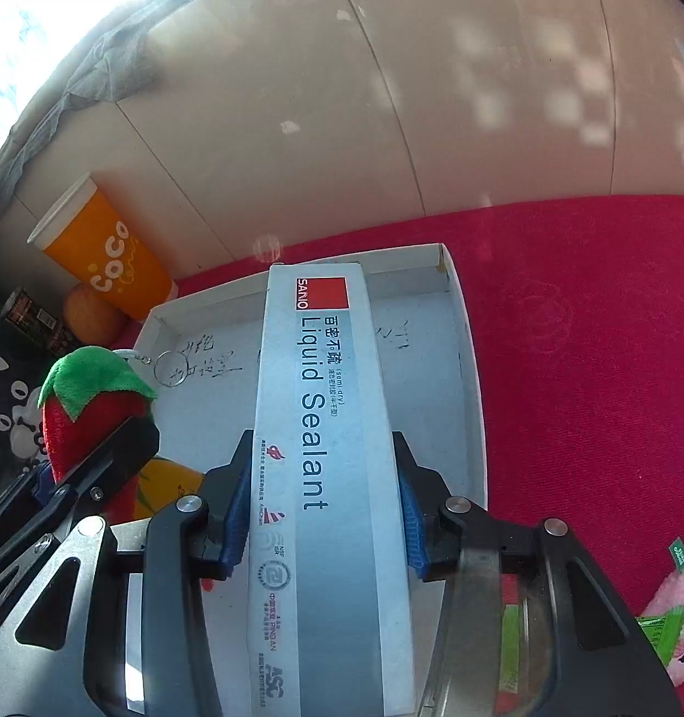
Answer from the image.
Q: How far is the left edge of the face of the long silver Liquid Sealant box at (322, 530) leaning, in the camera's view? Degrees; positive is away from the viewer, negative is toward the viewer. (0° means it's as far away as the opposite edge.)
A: -2
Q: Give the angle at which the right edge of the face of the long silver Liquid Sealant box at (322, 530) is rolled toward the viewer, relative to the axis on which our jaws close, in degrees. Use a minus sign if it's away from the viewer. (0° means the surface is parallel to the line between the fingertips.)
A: -2
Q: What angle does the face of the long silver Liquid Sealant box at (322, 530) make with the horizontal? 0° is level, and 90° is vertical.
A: 25°
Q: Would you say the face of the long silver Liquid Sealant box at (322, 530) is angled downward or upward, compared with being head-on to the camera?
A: Upward
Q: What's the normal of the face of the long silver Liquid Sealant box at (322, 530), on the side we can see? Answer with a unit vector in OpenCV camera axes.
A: [0.08, -0.68, -0.73]
